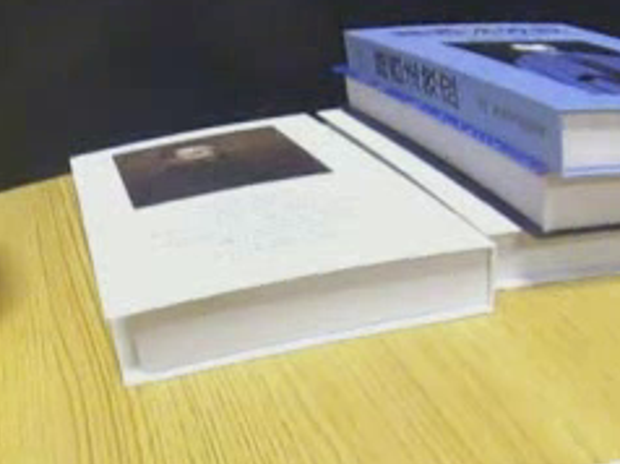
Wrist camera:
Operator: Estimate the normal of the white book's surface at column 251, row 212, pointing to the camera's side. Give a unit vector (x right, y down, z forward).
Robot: [-0.11, -0.91, -0.40]
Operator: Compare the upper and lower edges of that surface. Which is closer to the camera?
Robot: Lower.
